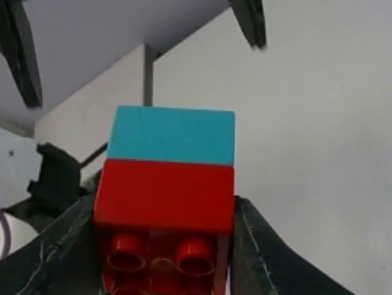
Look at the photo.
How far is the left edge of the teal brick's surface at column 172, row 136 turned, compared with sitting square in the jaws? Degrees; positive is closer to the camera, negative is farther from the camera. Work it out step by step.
Normal (right, down, forward): x=-0.01, y=-0.62, z=-0.79
Line between the fingertips: x=1.00, y=0.00, z=0.00
Result: -1
